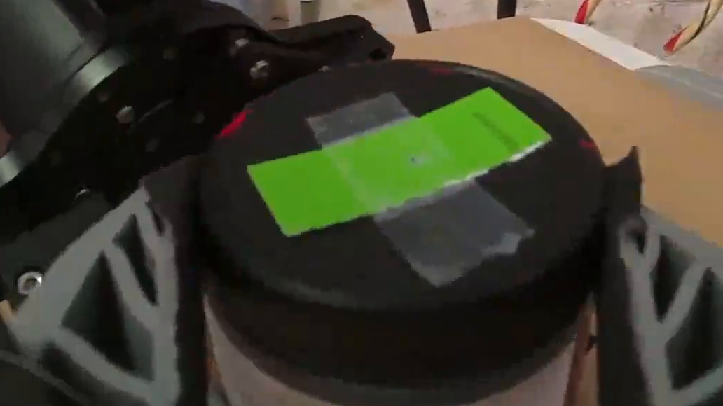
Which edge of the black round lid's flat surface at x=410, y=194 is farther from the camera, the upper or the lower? Upper
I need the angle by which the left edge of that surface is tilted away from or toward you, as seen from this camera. 0 degrees
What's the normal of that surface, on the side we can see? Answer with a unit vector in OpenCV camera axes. [-0.05, -0.70, -0.71]
